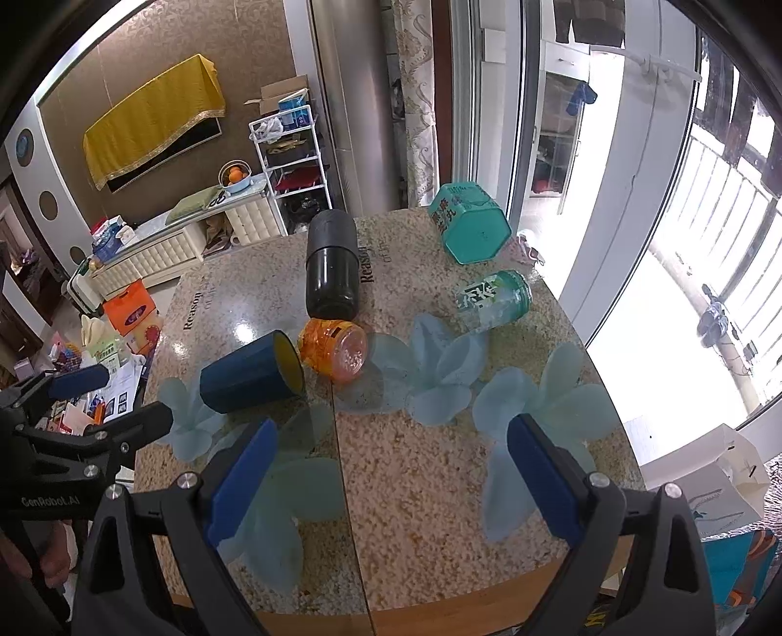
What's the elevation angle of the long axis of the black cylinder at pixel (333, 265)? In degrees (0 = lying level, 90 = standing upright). 7 deg
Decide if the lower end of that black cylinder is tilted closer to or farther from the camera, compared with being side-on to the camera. closer to the camera
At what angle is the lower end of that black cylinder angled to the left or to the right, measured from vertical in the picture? 0 deg
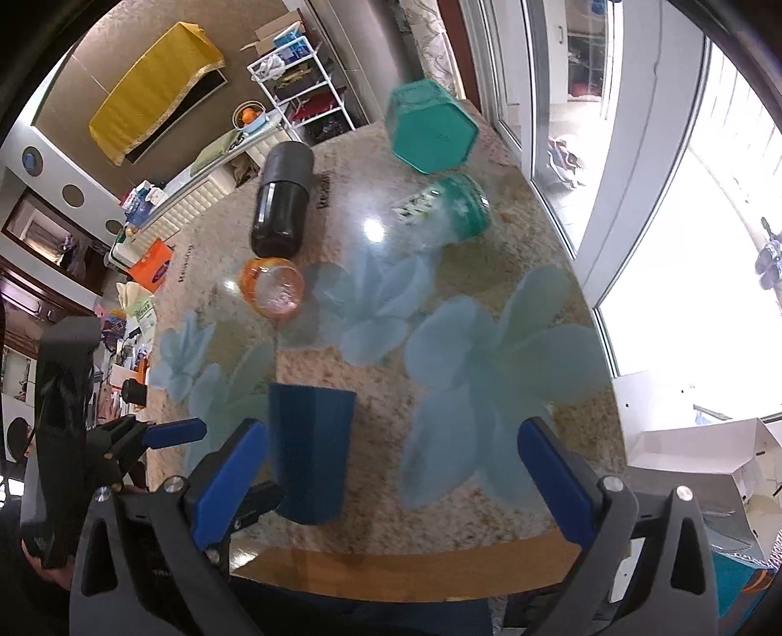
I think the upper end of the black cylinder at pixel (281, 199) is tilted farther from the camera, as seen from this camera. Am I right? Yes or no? yes
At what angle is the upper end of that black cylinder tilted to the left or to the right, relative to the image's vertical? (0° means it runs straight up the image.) 12 deg to the right
